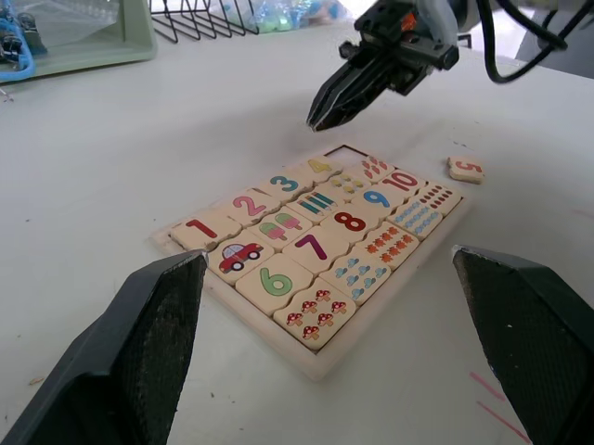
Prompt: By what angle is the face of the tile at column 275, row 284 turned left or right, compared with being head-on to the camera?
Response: 5 degrees right

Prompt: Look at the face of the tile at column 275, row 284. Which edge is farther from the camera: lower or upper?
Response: upper

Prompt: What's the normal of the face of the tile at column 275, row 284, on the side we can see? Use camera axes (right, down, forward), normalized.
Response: (0.10, -0.77, -0.63)

